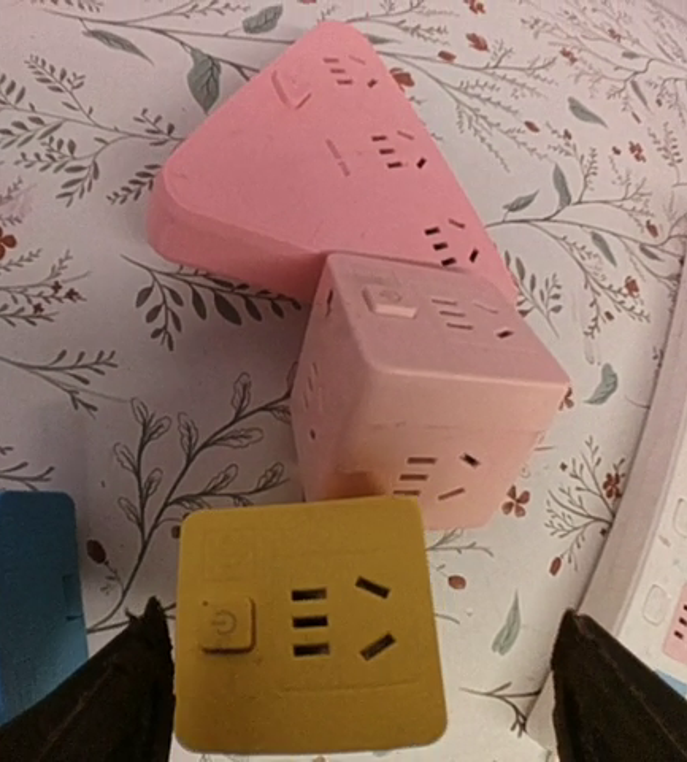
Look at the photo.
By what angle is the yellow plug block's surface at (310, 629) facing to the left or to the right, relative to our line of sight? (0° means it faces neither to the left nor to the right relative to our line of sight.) 0°.
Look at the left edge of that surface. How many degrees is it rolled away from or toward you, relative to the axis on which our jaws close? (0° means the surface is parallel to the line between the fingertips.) 5° toward me.
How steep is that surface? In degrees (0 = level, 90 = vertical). 25°.
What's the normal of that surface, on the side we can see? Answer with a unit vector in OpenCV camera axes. x=0.06, y=-0.56, z=-0.83
